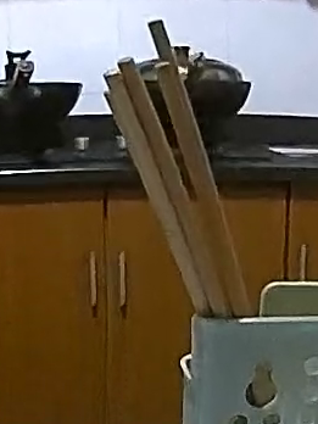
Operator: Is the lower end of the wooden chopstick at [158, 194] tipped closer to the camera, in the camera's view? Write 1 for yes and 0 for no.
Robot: 0
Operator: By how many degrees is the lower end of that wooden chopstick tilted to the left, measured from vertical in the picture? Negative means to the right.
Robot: -22
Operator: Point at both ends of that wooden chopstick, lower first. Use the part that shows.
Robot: [206, 317] and [107, 73]
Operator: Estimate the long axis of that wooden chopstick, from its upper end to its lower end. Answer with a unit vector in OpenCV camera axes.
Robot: (0.33, 0.84, 0.44)
